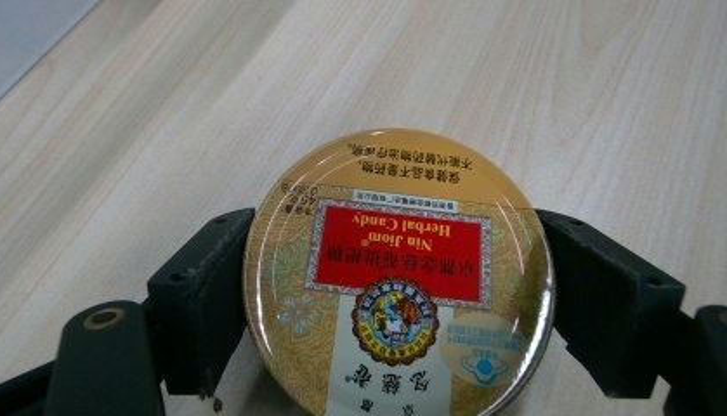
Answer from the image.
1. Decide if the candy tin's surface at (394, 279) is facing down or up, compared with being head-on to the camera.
up
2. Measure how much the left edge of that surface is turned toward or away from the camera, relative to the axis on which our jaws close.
toward by 2 degrees
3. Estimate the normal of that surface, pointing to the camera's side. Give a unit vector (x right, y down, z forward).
[0.04, -0.35, -0.93]
